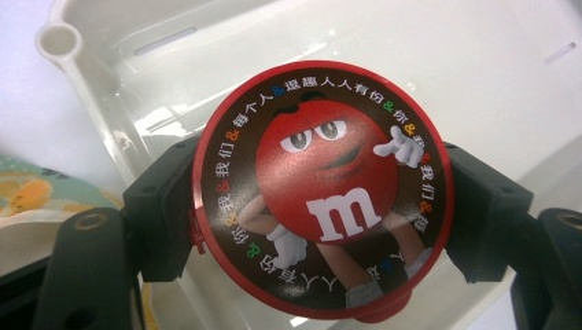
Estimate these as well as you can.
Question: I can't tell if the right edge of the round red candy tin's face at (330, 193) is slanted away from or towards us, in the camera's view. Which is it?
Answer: Away.

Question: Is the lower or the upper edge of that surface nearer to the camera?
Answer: Lower.

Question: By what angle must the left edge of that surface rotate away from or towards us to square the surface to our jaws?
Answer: Turn it away from us by 4 degrees.

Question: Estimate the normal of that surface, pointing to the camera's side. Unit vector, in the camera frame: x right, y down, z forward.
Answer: x=0.08, y=-0.26, z=-0.96

